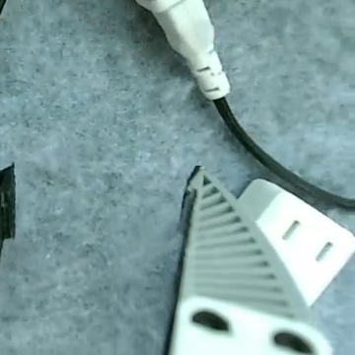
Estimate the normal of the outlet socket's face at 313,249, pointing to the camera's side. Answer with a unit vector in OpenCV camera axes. (0.26, 0.25, -0.93)
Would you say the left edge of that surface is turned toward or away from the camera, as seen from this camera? toward the camera
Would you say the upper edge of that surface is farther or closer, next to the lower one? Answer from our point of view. closer
